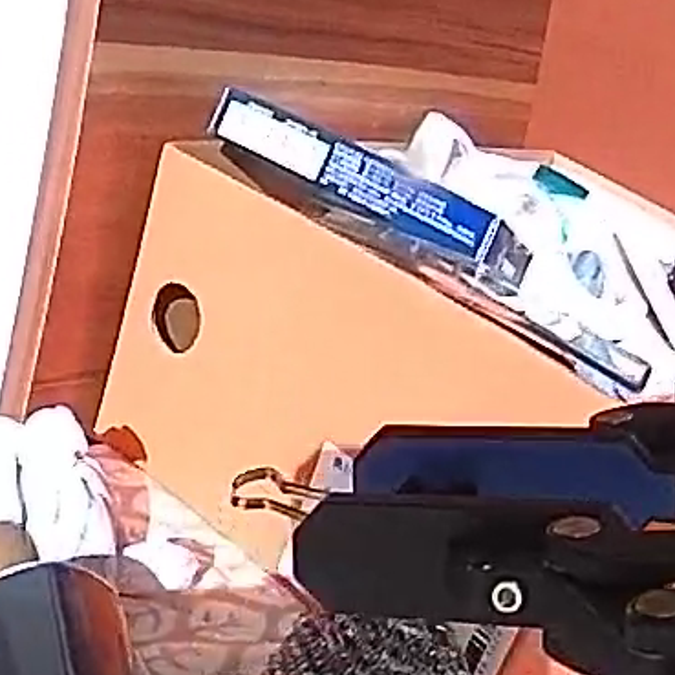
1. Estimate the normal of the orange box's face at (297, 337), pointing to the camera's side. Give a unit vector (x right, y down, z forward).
[-0.65, 0.03, -0.76]
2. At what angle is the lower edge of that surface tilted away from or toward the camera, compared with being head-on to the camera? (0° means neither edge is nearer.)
away from the camera by 2 degrees
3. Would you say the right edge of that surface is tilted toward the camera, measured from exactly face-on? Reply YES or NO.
YES
